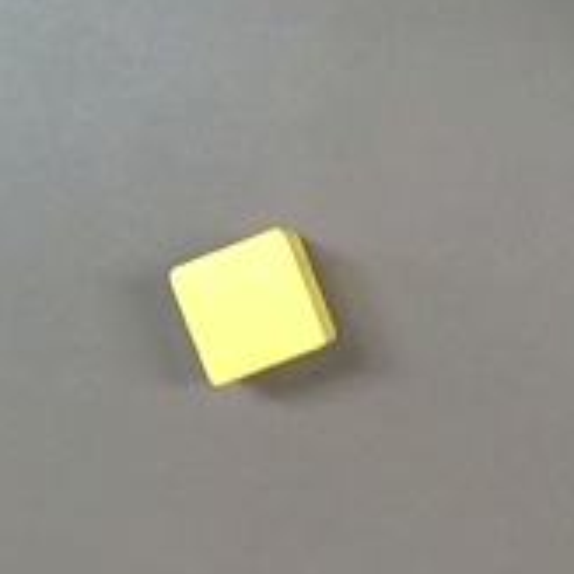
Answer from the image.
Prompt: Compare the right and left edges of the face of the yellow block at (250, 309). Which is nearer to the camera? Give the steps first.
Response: Normal (right, down, forward): [-0.16, -0.01, -0.99]
Result: right

